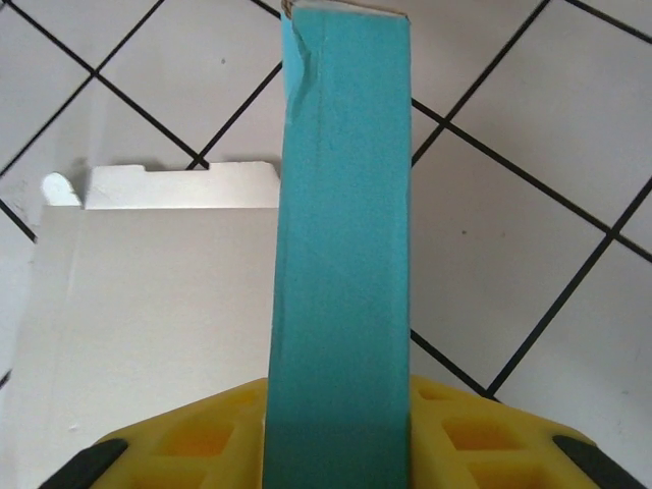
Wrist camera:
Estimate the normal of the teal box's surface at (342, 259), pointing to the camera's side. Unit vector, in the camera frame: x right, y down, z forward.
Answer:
x=0.06, y=-0.18, z=-0.98
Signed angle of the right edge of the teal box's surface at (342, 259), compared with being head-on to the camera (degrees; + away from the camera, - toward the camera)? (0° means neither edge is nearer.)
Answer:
6
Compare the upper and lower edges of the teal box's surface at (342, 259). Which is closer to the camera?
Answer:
Lower.
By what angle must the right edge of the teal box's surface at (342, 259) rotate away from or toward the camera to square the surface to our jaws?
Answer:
Turn it toward the camera by 4 degrees.
